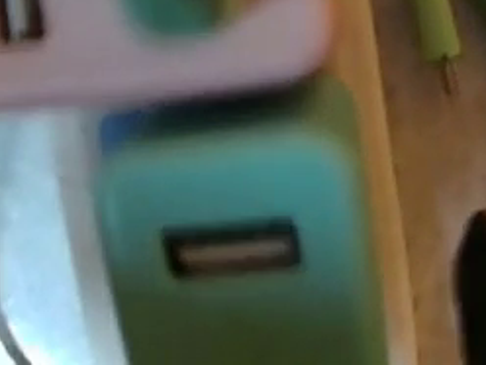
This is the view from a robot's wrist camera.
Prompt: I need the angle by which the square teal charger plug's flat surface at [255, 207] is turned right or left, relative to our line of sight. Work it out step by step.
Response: Normal (right, down, forward): (-0.06, 0.29, -0.95)
Result: left by 3°

